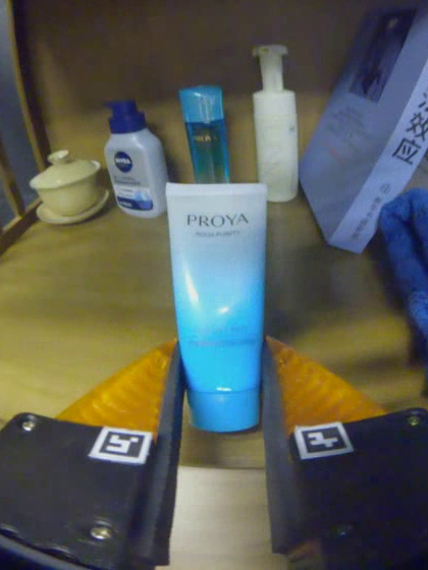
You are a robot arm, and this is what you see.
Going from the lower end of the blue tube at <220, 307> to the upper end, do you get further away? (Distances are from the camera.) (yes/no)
no
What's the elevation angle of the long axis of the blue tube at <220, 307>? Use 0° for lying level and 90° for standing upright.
61 degrees
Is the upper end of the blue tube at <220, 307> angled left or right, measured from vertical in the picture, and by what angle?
left by 4 degrees
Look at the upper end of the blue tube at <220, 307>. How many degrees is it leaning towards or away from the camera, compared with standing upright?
away by 29 degrees
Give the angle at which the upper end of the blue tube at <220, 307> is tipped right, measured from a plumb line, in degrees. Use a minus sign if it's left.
7
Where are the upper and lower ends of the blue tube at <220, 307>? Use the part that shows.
<212, 181> and <228, 431>
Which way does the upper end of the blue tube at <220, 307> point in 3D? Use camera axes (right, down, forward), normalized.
[-0.05, -0.97, -0.25]
